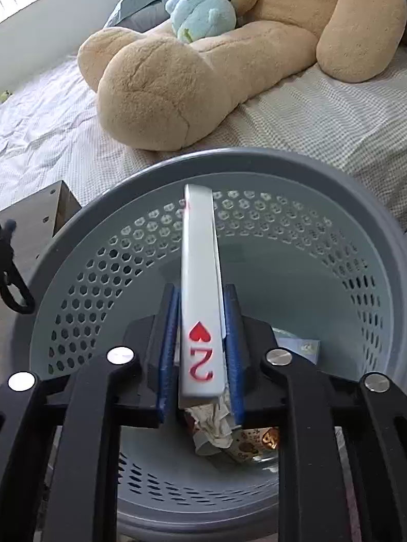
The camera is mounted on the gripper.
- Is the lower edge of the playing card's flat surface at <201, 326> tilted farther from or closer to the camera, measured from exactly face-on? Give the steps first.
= Normal (right, down, forward): x=0.16, y=-0.59, z=-0.80
Result: Closer
